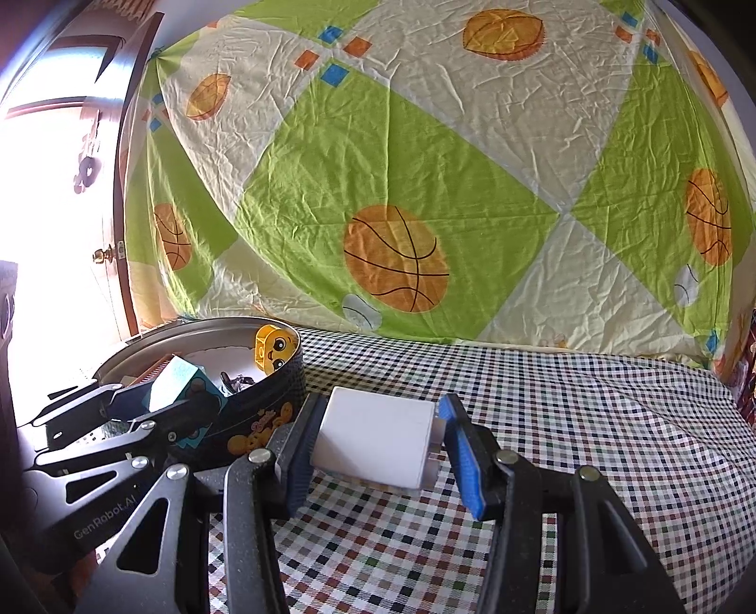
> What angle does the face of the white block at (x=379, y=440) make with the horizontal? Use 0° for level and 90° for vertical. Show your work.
Normal (right, down, forward): x=-0.12, y=-0.66, z=-0.74
Up: x=-0.02, y=-0.96, z=-0.28
Result: 33 deg
